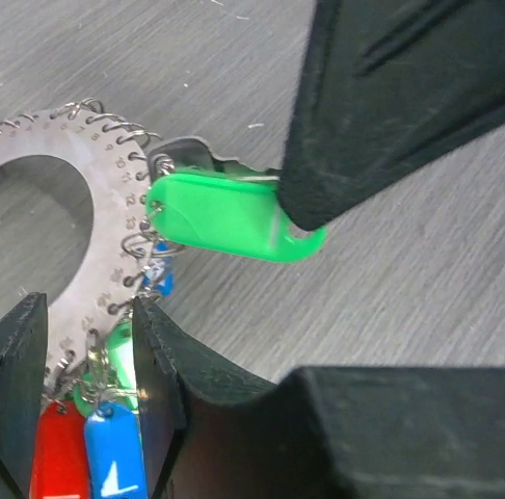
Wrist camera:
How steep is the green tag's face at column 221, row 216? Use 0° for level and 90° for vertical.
53°
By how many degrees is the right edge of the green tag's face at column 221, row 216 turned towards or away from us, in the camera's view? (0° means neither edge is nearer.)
11° towards
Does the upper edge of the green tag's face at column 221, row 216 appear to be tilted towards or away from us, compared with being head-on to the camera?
Towards
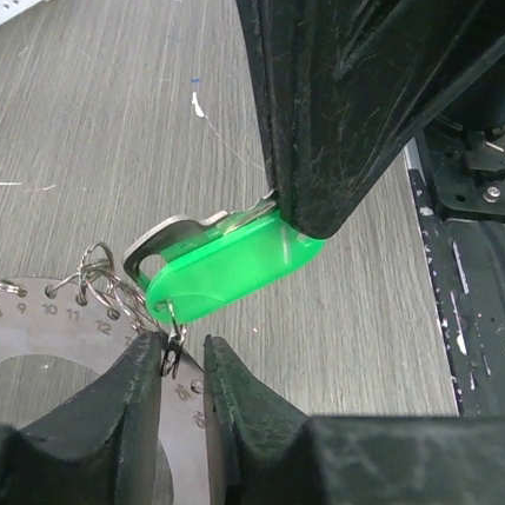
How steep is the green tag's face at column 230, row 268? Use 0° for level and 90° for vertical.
67°
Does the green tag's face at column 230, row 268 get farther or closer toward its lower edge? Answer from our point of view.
Farther
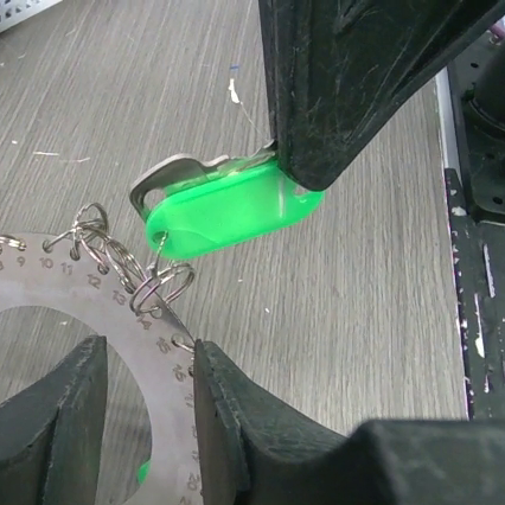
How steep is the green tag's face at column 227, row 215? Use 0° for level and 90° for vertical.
68°
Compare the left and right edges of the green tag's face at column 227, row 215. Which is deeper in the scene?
Right
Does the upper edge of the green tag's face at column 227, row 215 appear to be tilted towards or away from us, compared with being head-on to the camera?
Towards
